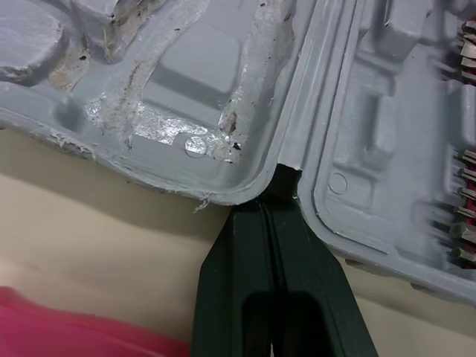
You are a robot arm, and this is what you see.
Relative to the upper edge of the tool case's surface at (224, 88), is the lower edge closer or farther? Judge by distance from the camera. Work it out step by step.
Normal (right, down, forward): (0.15, -0.27, -0.95)
Result: closer
